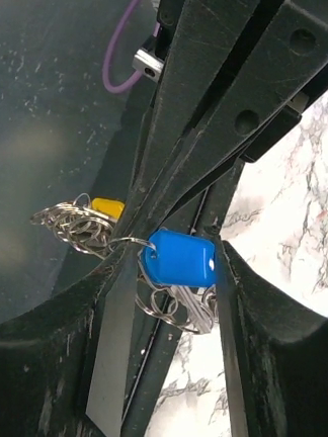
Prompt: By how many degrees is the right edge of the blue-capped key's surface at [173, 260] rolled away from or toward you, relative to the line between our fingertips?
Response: 32 degrees away

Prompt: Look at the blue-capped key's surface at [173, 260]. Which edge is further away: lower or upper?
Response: lower

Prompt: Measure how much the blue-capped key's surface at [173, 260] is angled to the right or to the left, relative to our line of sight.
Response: 30 degrees right

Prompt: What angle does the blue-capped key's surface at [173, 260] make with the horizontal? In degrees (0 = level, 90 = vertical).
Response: 46 degrees

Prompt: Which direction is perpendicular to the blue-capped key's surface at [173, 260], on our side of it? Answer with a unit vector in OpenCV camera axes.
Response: [0.47, 0.10, -0.88]

